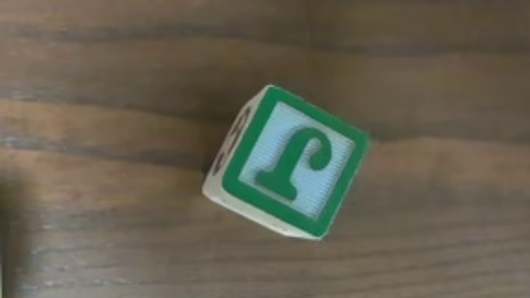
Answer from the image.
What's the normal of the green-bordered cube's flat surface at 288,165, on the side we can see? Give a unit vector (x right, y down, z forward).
[0.25, -0.12, -0.96]
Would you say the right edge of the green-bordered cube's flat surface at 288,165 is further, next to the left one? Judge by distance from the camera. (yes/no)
yes
